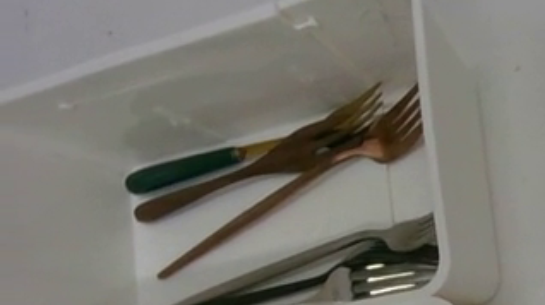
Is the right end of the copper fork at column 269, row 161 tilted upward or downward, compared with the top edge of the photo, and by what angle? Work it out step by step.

Ends: right column 389, row 106; left column 138, row 221
Result: Up by 25°.

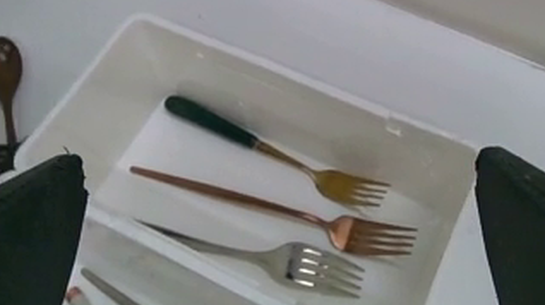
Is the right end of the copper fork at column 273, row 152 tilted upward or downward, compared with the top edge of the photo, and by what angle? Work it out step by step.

Ends: right column 379, row 206; left column 166, row 99
Result: Down by 27°.

